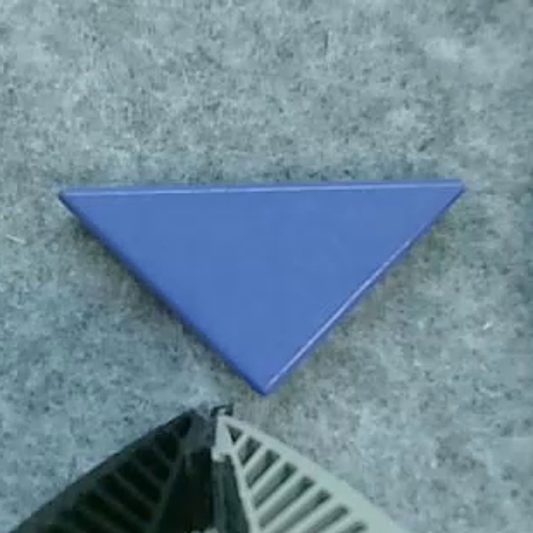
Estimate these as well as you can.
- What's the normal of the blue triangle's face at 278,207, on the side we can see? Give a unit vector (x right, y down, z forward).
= [0.01, -0.18, -0.98]
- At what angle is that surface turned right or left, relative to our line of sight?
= Right by 1 degree
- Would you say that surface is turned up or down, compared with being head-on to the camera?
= Up
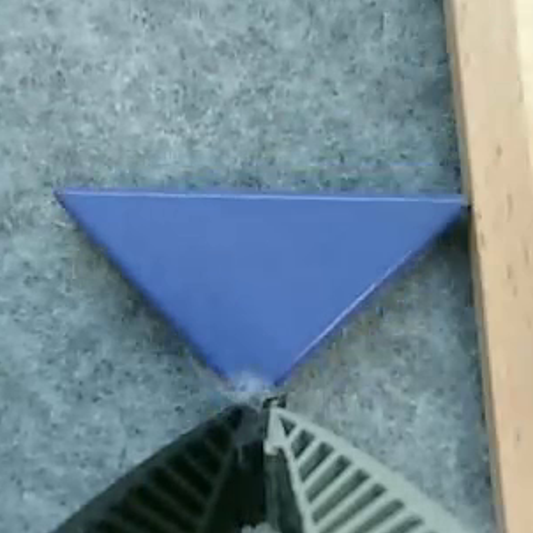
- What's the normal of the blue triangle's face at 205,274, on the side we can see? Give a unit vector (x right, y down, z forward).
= [0.10, -0.11, -0.99]
